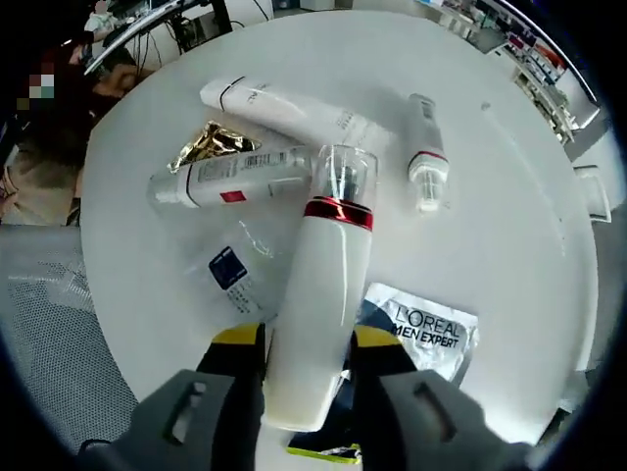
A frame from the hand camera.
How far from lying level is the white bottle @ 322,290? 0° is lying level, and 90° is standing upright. 0°
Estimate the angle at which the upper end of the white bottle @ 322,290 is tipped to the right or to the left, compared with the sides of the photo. to the right by 12°
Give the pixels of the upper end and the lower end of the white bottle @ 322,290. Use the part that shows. 349,147 and 288,429
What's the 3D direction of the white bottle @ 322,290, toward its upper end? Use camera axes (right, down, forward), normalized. x=0.21, y=-0.95, z=0.25
